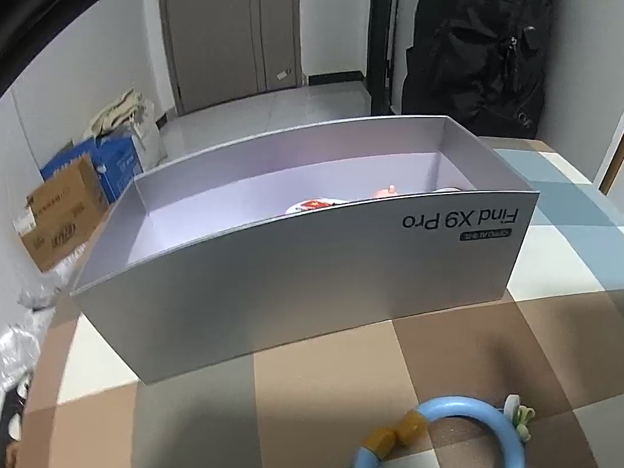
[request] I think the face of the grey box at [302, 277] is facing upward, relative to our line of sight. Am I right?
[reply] Nope.
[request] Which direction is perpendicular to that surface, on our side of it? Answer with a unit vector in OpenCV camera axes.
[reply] x=0.12, y=0.55, z=-0.83
